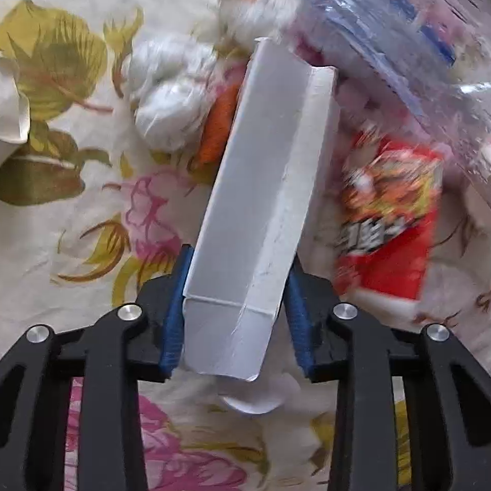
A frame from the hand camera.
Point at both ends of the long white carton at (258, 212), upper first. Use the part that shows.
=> (302, 47) and (208, 375)
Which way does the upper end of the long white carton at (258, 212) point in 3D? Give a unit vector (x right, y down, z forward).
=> x=0.28, y=-0.96, z=0.09
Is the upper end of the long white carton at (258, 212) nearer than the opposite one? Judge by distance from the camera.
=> No.
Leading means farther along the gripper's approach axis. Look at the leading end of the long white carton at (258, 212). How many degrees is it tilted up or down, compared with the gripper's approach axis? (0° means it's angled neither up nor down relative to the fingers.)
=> 58 degrees up.
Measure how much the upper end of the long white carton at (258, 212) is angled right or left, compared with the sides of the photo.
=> 16 degrees right.
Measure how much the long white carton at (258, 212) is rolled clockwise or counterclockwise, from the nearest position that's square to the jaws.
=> 19 degrees clockwise.
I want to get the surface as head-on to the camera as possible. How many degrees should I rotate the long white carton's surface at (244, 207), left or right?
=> Turn it 22 degrees left.
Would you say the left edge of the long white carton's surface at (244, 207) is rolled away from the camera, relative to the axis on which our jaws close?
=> No.
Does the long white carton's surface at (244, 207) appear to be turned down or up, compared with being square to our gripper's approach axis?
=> Up.
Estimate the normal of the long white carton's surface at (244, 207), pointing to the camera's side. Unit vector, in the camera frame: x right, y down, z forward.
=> x=0.39, y=0.03, z=-0.92
